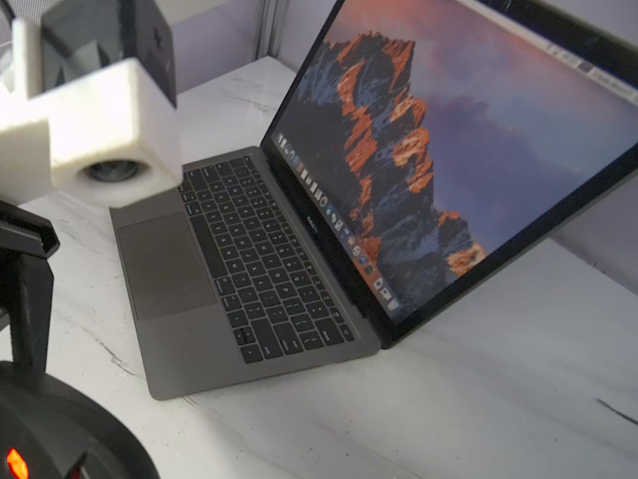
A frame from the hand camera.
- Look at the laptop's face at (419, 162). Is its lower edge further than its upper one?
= No.
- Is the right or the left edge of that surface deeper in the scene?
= Left.
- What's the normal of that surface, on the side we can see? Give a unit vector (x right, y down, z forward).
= x=-0.73, y=-0.09, z=-0.68
